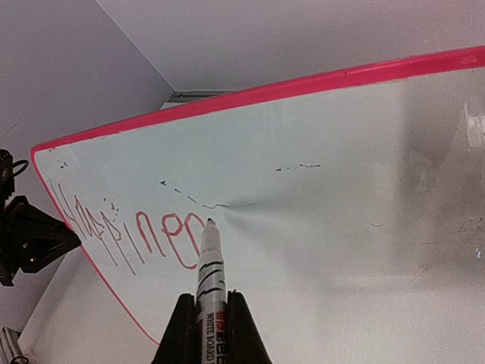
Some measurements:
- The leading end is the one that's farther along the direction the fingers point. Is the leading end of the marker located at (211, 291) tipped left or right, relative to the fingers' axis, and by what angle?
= 0°
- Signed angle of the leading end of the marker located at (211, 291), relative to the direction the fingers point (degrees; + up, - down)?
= -16
